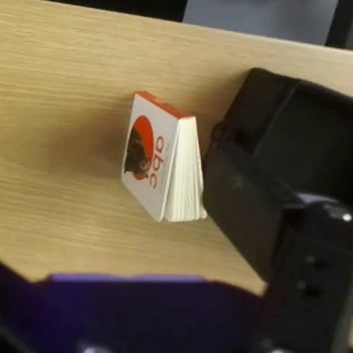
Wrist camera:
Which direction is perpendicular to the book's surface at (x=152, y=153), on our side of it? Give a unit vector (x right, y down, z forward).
x=-0.90, y=-0.06, z=-0.43
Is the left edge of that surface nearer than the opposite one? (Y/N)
N
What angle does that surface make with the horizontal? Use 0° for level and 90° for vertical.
88 degrees
